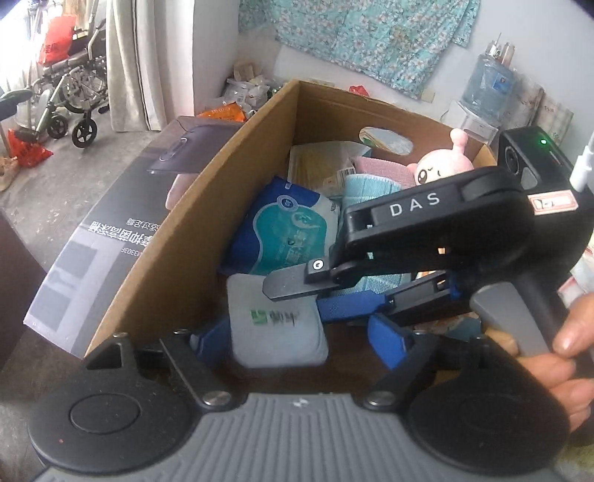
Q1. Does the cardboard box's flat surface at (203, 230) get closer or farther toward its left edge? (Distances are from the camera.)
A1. Closer.

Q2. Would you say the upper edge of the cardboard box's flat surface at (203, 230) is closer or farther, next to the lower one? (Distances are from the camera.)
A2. Closer.

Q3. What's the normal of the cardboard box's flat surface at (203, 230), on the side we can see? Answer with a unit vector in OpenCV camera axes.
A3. x=0.97, y=0.18, z=-0.15

